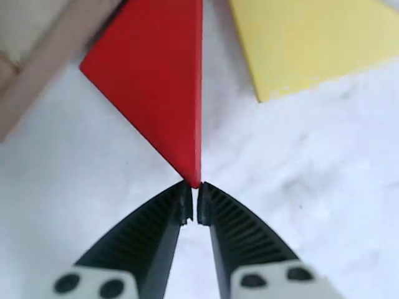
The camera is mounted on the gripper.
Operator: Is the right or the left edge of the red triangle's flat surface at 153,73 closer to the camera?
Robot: right
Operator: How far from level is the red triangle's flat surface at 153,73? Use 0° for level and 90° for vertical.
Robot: 17 degrees
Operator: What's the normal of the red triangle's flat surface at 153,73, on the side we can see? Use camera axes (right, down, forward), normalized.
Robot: (-0.34, 0.32, -0.89)
